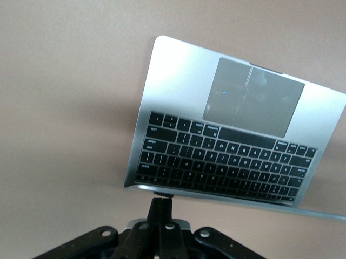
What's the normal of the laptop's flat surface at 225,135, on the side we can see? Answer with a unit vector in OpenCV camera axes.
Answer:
x=0.16, y=0.27, z=-0.95
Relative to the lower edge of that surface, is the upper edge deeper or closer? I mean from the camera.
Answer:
Closer.
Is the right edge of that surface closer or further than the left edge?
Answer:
Further.
